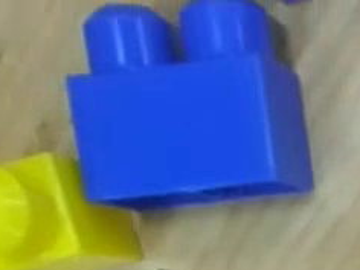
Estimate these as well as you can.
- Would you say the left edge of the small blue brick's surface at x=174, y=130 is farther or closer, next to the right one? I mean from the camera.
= Farther
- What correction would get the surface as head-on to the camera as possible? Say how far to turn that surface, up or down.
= Turn it down by 8 degrees
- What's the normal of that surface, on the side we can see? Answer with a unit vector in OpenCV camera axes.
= x=-0.45, y=-0.12, z=-0.89
